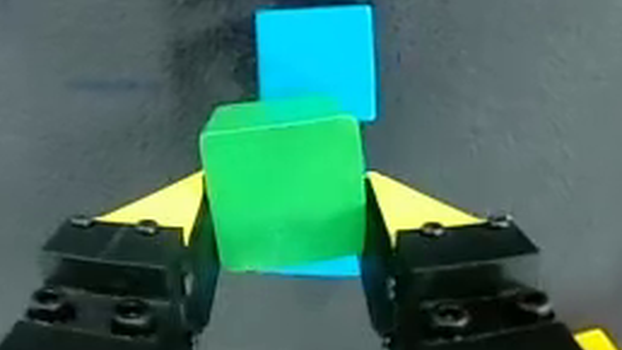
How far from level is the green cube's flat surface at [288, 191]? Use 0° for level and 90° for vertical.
8°
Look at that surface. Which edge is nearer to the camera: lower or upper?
the upper edge
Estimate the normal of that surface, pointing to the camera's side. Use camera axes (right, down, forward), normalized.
x=0.06, y=0.28, z=-0.96
